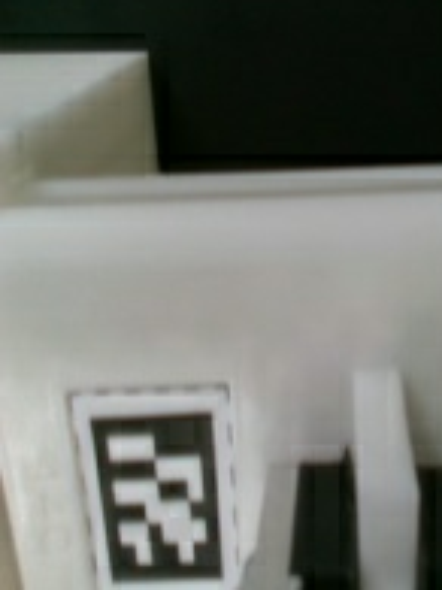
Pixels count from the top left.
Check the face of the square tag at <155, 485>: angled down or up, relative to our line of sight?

down

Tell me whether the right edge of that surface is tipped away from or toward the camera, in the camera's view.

toward the camera

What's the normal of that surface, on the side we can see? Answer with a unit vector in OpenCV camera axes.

(-0.21, 0.40, -0.89)

